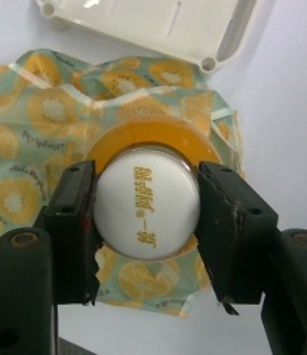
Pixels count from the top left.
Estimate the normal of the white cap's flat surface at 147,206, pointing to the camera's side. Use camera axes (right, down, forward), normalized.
(0.02, 0.20, -0.98)
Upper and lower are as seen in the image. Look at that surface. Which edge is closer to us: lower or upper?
Upper
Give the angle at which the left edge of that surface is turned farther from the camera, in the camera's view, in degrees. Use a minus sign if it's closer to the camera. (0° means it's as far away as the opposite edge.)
0
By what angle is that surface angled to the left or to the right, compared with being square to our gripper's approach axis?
5 degrees left
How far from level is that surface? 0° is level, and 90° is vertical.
7 degrees
